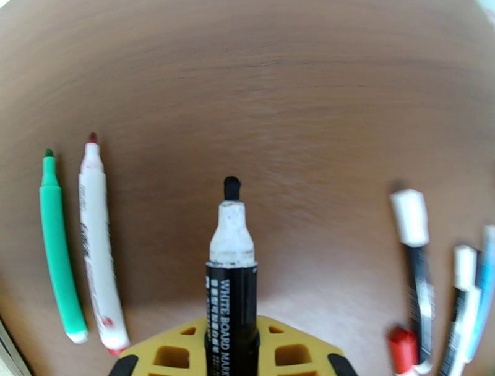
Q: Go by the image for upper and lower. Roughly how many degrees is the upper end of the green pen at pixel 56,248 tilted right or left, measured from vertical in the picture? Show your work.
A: Ends: upper 49,149; lower 80,343
Result: 9° left.
